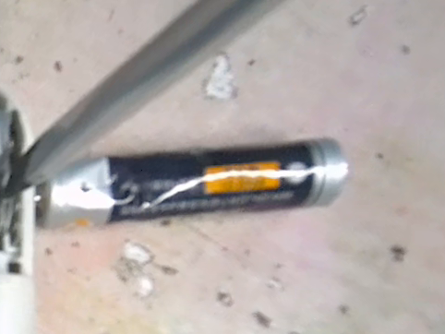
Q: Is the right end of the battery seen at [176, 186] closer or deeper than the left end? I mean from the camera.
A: deeper
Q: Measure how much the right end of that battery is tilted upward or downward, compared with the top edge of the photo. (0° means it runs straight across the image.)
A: 6° up
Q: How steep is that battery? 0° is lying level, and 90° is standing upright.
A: 3°
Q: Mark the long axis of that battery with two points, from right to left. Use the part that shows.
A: [348, 168] and [38, 201]
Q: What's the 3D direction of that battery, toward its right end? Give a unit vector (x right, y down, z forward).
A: (0.85, -0.05, 0.52)
